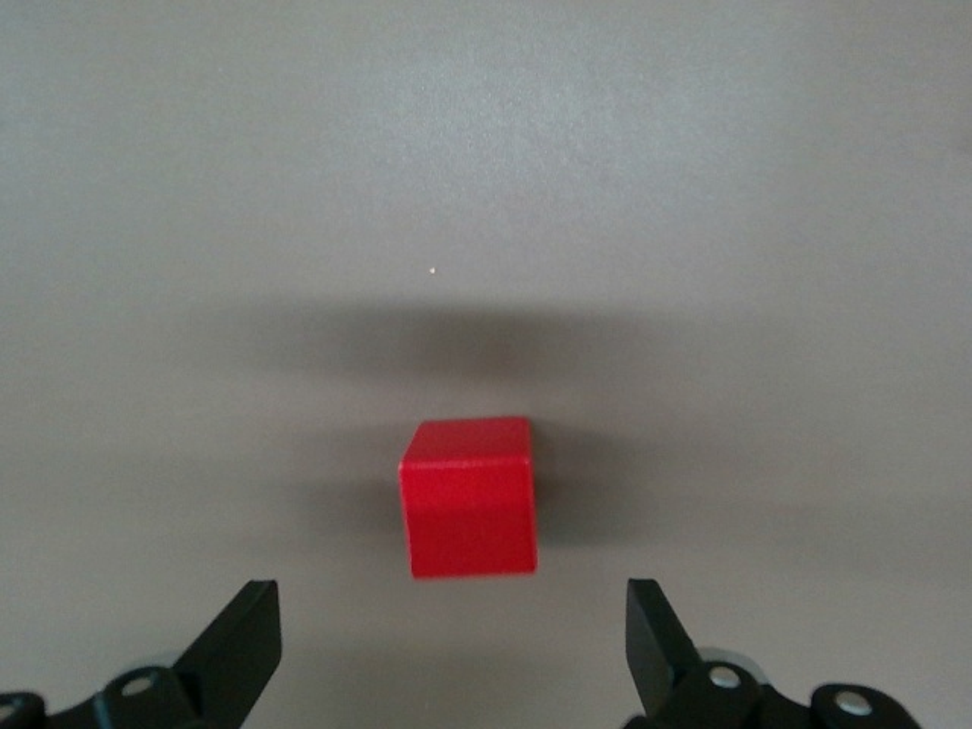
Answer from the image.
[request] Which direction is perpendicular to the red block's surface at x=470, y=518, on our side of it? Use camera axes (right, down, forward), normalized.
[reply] [0.00, 0.22, -0.98]
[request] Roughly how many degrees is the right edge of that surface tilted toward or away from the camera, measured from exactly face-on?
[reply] 2 deg toward
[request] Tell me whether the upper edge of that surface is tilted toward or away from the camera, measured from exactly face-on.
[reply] Toward
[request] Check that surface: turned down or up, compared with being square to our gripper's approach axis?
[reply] Down
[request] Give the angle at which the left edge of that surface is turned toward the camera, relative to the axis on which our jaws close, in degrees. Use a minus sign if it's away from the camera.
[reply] 0
